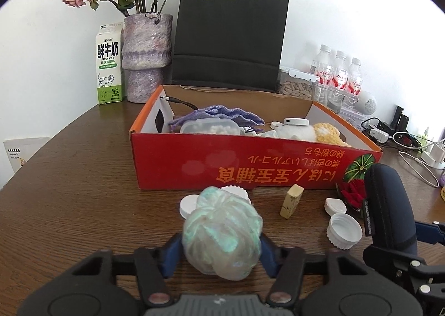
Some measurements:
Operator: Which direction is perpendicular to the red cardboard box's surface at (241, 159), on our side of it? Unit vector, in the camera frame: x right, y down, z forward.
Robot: [0.13, 0.56, -0.82]
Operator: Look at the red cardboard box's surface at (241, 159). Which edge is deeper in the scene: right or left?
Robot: Right
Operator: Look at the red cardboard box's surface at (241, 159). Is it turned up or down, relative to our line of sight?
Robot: Down
